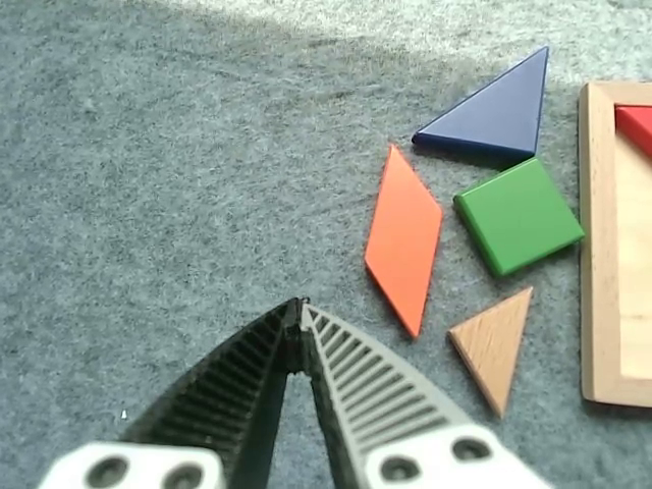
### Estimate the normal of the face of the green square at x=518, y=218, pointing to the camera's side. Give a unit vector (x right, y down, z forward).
x=-0.08, y=-0.19, z=-0.98

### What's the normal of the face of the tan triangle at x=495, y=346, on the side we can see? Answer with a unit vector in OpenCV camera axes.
x=-0.06, y=-0.19, z=-0.98

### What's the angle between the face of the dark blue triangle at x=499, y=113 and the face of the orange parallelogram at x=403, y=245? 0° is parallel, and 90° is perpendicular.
1 degree

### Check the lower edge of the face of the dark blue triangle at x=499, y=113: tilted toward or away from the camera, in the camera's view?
Toward the camera

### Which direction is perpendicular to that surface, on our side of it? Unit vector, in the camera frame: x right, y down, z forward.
x=-0.07, y=-0.19, z=-0.98

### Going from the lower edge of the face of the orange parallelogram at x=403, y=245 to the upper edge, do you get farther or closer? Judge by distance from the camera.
Farther

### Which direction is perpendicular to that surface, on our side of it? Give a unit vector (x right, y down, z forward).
x=-0.09, y=-0.18, z=-0.98

